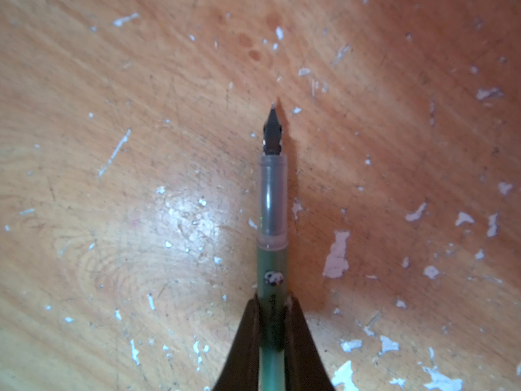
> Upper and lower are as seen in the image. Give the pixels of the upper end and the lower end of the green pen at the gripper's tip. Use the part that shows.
x=272, y=103 and x=273, y=390
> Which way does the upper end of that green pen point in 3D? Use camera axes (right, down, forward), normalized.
x=-0.01, y=-0.99, z=-0.16
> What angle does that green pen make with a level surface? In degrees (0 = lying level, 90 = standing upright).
7°.
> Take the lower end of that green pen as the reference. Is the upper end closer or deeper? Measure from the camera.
Closer.
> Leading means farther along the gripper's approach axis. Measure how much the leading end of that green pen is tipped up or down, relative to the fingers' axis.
68° up.
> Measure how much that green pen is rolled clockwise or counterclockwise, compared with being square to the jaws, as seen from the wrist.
0°.
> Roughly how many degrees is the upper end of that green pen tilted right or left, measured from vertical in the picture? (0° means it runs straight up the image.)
0°.
